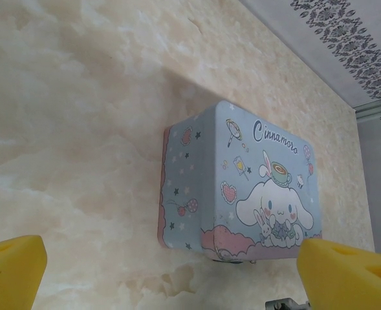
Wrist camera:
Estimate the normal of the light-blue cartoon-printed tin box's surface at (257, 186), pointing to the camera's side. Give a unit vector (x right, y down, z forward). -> (0.66, -0.18, -0.72)
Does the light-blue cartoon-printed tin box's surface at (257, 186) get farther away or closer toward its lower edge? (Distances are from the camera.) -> Closer.
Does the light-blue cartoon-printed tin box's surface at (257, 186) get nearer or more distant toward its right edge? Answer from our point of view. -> More distant.
